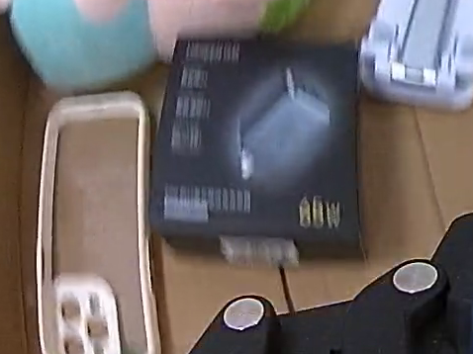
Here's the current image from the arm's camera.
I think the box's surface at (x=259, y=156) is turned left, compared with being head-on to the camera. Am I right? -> Yep
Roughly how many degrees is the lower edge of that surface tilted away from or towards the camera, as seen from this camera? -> 25° towards the camera
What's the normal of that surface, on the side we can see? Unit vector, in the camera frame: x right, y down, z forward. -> (-0.22, -0.39, -0.90)
